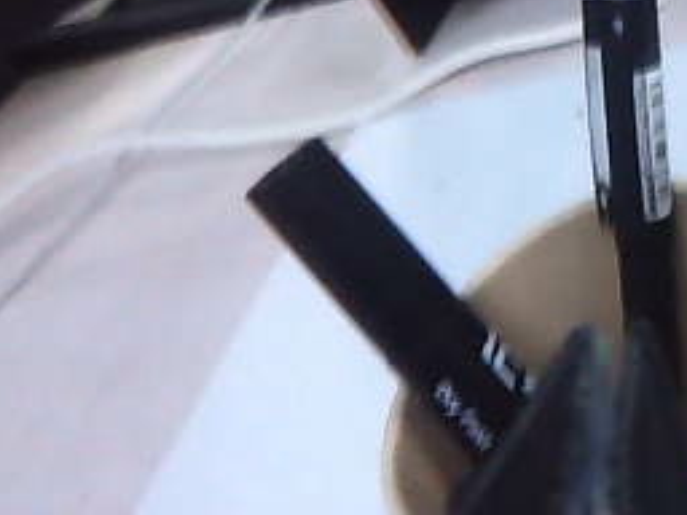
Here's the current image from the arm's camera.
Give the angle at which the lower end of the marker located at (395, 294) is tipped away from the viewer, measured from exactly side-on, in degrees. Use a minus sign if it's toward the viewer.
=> 6
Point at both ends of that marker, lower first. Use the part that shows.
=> (510, 430) and (282, 162)
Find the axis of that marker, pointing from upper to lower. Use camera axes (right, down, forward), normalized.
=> x=0.65, y=0.76, z=0.05
